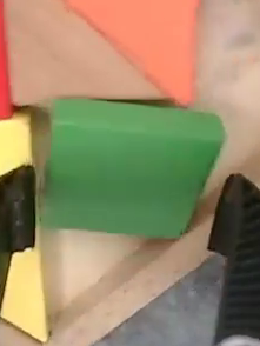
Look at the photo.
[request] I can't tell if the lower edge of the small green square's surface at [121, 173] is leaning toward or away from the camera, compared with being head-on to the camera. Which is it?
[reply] Away.
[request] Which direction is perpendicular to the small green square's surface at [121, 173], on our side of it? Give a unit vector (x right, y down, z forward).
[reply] (0.10, 0.62, -0.78)
